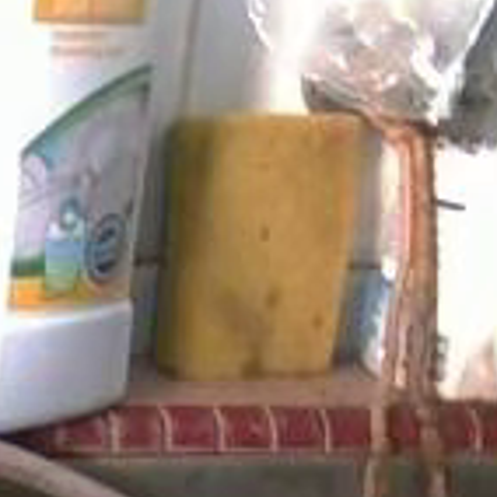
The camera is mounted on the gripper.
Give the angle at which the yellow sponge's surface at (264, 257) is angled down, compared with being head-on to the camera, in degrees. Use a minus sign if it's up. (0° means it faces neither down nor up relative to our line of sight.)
10
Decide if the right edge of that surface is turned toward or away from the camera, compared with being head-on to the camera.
Away from the camera.
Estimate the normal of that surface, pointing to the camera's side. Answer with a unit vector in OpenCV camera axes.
x=0.34, y=0.16, z=-0.93
